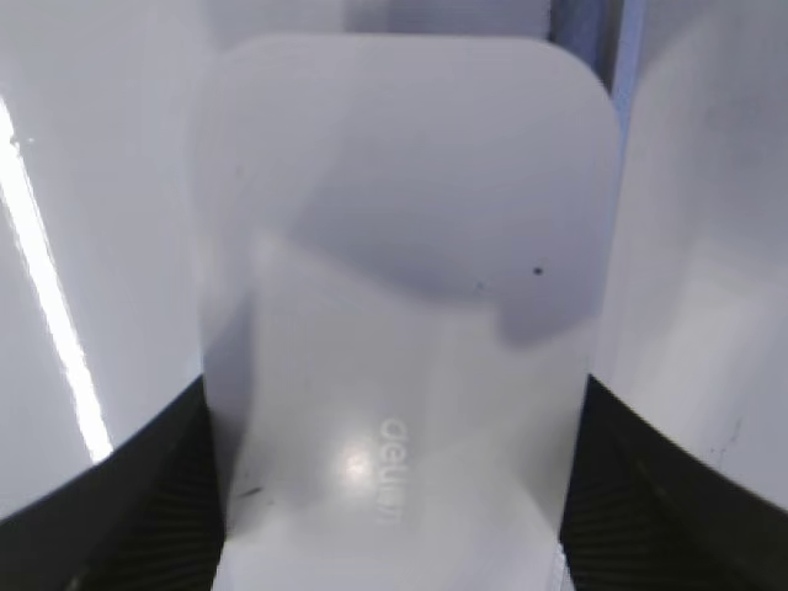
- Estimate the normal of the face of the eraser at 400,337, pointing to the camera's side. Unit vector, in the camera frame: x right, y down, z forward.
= x=0.02, y=0.36, z=-0.93
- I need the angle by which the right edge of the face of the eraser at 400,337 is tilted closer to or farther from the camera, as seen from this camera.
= farther by 2 degrees
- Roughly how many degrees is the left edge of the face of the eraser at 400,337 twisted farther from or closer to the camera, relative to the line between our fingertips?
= 0 degrees
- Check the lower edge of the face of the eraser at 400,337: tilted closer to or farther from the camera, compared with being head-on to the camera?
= farther
